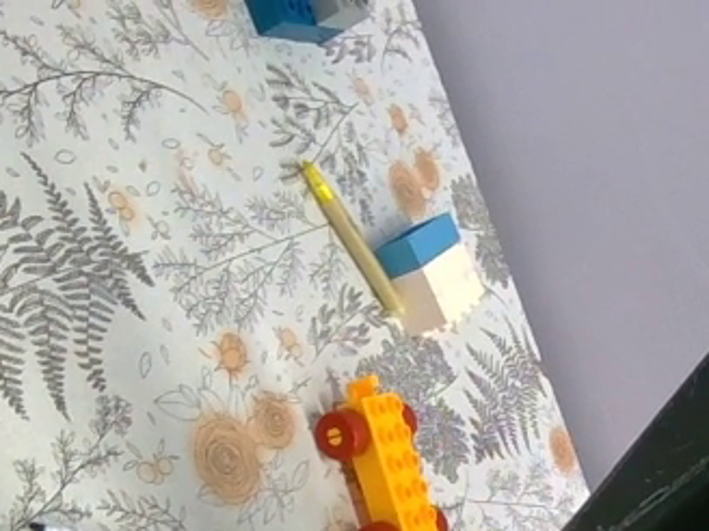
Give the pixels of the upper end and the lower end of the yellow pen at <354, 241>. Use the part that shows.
<304, 162> and <400, 316>
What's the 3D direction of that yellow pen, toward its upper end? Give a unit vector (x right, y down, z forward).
(-0.52, -0.83, -0.17)
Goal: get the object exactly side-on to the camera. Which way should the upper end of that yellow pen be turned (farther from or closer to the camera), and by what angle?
Turn it 9° farther from the camera.
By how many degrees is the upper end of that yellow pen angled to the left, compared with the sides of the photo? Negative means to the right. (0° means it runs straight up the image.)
32
